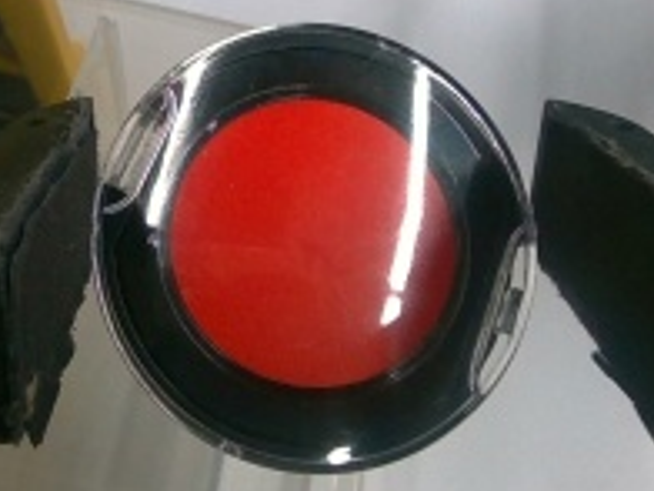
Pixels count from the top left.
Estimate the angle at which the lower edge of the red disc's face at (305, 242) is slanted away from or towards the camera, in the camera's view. towards by 9°
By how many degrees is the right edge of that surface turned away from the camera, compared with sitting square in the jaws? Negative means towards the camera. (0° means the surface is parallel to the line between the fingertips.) 4
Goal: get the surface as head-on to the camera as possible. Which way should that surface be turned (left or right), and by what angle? turn it left by 8°
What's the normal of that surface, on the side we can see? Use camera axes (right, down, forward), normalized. x=0.17, y=-0.15, z=-0.97
